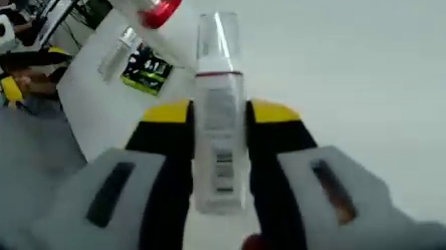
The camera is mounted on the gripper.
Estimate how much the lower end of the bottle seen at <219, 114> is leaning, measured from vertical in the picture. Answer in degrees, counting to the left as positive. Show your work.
Ends: lower <216, 213>; upper <223, 12>
Result: 2
